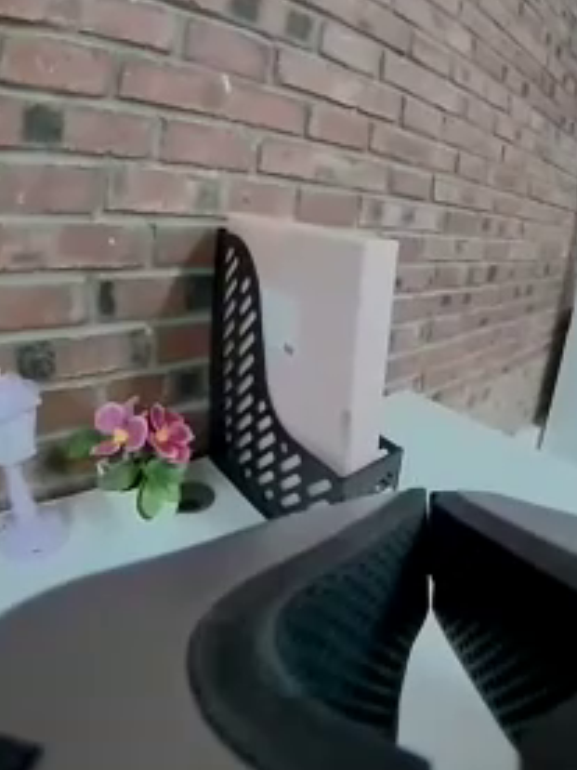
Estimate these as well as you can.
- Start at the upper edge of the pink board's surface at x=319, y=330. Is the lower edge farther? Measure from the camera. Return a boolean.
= true
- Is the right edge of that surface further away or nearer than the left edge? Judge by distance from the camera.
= nearer
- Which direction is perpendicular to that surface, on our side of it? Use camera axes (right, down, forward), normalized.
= (-0.81, 0.20, -0.56)
